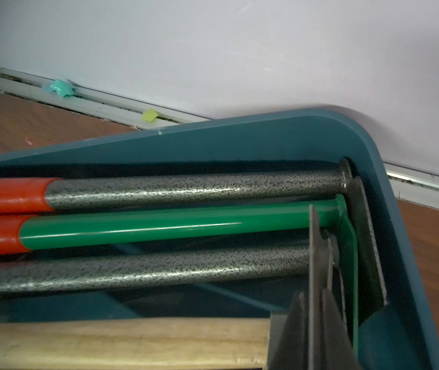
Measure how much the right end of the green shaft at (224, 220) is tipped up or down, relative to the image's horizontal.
5 degrees up

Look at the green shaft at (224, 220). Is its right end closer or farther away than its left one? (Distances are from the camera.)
closer

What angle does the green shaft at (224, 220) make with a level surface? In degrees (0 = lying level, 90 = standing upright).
8 degrees

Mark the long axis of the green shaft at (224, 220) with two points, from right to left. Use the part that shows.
(346, 210) and (18, 238)

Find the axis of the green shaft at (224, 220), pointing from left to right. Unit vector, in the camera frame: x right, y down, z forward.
x=0.96, y=-0.07, z=-0.28

